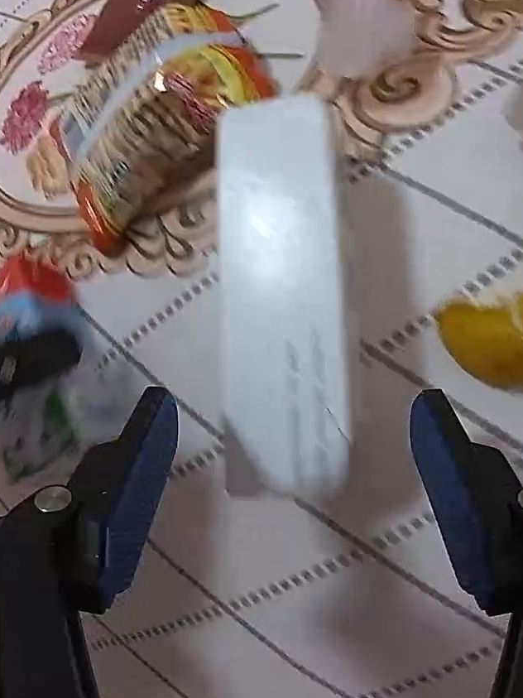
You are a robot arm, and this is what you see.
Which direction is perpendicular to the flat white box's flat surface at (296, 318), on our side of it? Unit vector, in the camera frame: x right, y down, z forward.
(-0.32, -0.09, -0.94)
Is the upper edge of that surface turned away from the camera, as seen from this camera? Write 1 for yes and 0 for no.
1
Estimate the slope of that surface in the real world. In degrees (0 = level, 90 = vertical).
5 degrees
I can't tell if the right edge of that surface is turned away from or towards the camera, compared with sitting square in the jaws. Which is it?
towards
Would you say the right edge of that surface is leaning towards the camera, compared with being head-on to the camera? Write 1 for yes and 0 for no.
1
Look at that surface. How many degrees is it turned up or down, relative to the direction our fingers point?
up by 29 degrees
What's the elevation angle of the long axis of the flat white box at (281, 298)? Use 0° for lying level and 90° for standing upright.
1 degree
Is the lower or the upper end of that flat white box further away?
upper
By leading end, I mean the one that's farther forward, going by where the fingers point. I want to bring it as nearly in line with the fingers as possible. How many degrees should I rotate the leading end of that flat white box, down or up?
turn it down by 60 degrees
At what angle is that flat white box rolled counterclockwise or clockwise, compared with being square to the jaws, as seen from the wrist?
counterclockwise by 3 degrees
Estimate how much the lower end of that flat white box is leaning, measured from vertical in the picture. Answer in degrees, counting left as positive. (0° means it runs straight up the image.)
-3
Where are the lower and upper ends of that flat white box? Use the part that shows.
(291, 501) and (273, 95)
